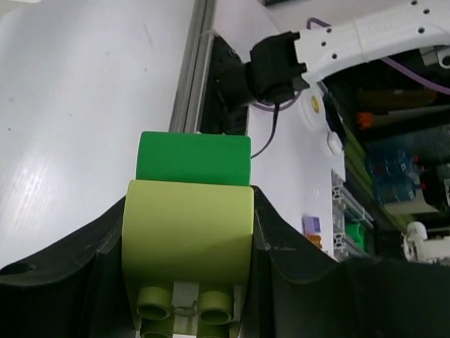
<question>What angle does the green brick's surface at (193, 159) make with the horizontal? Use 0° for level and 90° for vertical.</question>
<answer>52°</answer>
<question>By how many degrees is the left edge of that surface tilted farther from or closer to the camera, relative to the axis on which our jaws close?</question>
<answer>farther by 1°</answer>
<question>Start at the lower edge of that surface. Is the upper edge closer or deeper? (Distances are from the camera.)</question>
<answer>deeper</answer>
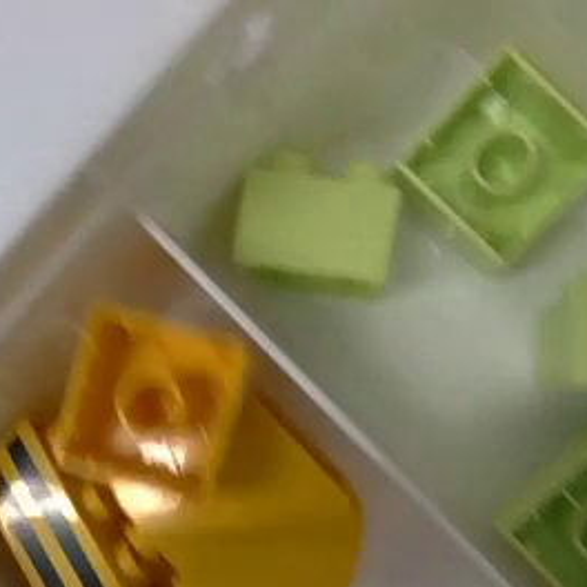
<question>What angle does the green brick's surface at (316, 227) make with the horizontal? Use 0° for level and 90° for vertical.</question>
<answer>2°</answer>
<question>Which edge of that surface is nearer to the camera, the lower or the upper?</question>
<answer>lower</answer>
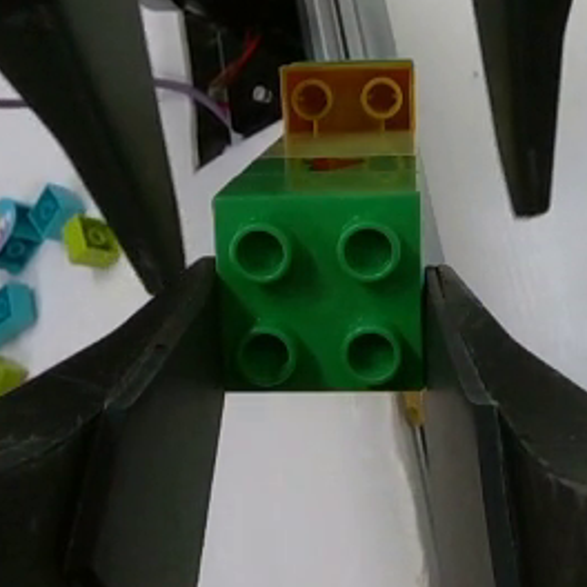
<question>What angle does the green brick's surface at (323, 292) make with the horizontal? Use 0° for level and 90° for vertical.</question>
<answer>39°</answer>
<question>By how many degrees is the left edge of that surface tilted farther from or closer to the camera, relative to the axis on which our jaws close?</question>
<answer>farther by 4°</answer>
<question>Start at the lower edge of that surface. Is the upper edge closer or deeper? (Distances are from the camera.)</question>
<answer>closer</answer>
